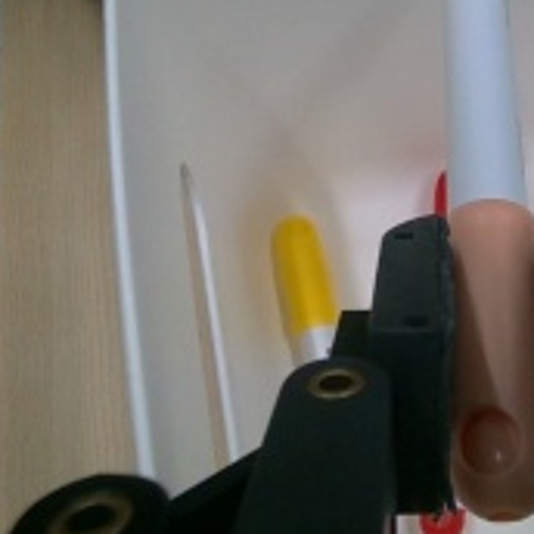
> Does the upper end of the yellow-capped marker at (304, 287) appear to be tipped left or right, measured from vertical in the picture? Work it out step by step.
Ends: upper (291, 216); lower (317, 359)
Result: Left.
